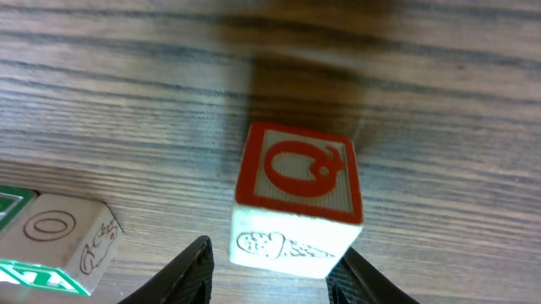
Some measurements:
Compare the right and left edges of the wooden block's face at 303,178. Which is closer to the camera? Left.
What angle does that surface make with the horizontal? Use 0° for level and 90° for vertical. 84 degrees.
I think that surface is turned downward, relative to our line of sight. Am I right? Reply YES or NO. NO
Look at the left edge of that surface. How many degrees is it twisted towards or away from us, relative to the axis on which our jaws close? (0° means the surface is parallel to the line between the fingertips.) Towards by 6 degrees.
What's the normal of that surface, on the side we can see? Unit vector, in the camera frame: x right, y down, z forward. (0.12, -0.63, -0.77)
